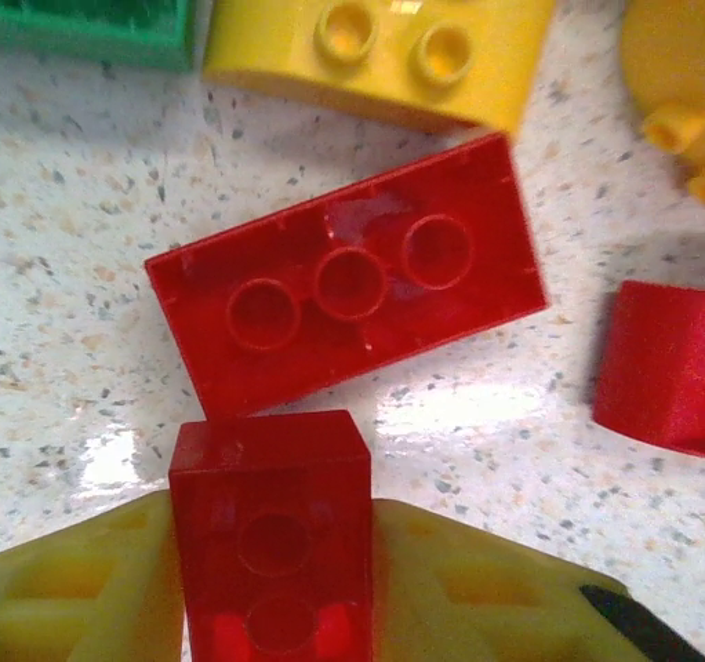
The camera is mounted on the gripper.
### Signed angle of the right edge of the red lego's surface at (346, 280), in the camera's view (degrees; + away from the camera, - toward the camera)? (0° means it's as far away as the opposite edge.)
10

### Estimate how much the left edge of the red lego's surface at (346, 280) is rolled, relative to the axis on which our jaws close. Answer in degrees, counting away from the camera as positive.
-3

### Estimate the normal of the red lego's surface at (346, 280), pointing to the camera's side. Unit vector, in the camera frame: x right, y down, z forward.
(0.18, 0.20, -0.96)

